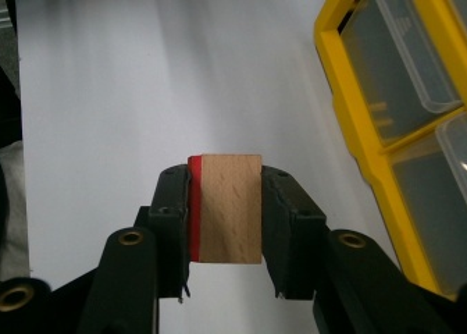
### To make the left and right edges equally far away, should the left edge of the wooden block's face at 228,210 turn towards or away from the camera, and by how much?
Turn it 4° away from the camera

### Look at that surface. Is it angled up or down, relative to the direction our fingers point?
Up

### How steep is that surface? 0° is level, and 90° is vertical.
8°

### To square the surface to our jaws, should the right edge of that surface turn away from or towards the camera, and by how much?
Turn it 3° away from the camera

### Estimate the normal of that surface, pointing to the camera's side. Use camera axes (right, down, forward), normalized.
[0.09, -0.11, -0.99]

